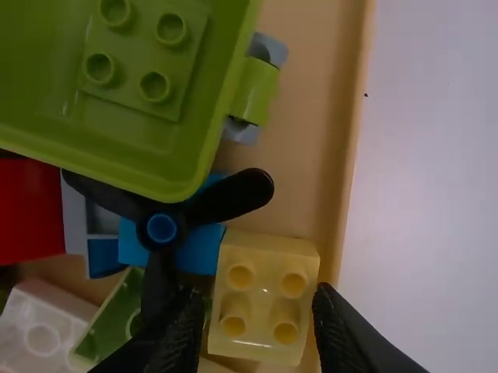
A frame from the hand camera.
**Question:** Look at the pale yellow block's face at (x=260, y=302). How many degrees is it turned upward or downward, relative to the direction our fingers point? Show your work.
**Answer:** Normal (right, down, forward): (0.01, 0.08, -1.00)
Fingers: (0.02, -0.43, 0.90)
Result: up by 21°

